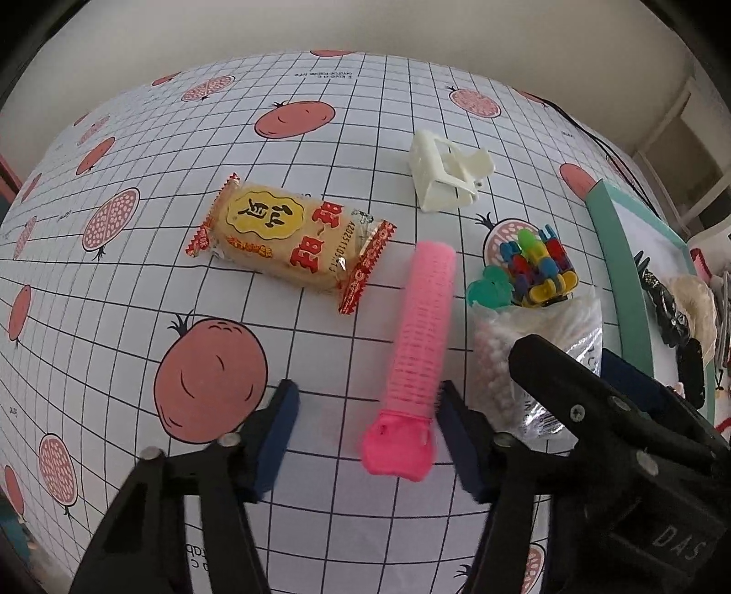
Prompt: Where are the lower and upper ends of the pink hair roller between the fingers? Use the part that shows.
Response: (391,478) and (437,242)

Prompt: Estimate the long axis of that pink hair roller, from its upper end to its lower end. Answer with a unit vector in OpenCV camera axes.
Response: (-0.24, 0.88, -0.42)

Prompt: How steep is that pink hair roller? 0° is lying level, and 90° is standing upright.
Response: 2 degrees.

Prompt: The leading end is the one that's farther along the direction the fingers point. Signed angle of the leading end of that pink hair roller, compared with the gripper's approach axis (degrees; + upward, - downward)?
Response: 53

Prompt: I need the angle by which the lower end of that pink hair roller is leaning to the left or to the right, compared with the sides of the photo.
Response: 11 degrees left.

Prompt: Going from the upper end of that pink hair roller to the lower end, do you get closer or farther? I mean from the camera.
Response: Closer.

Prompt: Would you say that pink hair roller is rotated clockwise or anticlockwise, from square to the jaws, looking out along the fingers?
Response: Clockwise.

